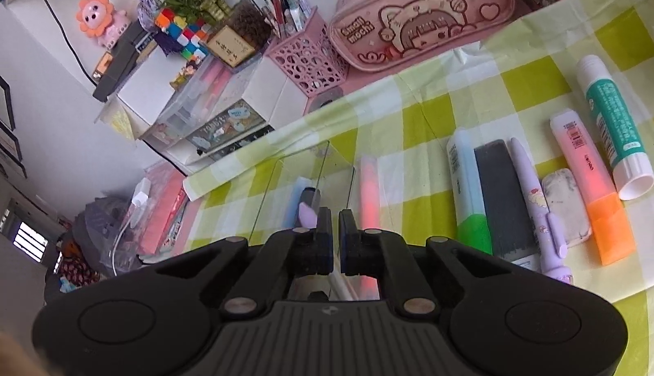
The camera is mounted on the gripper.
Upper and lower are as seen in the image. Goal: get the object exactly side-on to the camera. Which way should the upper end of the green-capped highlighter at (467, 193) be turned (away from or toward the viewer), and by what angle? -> turn it 32° toward the viewer
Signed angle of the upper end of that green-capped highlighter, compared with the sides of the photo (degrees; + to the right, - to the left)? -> -10
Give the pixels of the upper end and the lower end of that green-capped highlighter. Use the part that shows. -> (454, 129) and (476, 257)
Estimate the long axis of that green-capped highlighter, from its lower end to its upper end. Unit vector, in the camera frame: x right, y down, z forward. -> [0.11, -0.83, 0.54]
